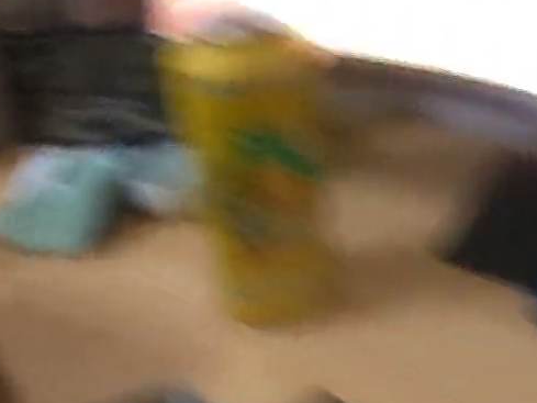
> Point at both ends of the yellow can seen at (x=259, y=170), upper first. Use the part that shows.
(x=233, y=18) and (x=286, y=323)
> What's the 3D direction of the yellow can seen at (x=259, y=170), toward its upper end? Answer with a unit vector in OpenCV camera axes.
(-0.15, -0.86, -0.49)
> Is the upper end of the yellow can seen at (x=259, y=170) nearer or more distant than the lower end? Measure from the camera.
nearer
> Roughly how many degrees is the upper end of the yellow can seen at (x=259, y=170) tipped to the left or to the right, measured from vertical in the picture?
to the left by 10 deg
